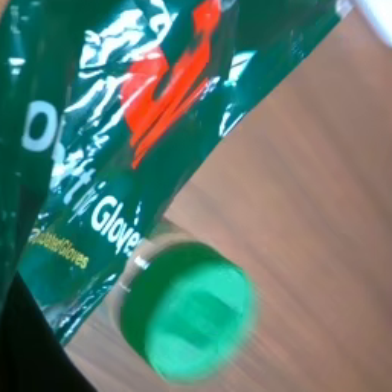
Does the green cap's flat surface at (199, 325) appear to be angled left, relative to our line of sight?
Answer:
Nope
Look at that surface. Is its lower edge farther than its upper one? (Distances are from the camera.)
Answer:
Yep
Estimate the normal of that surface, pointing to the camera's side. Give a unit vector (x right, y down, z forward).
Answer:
x=0.64, y=0.38, z=-0.67
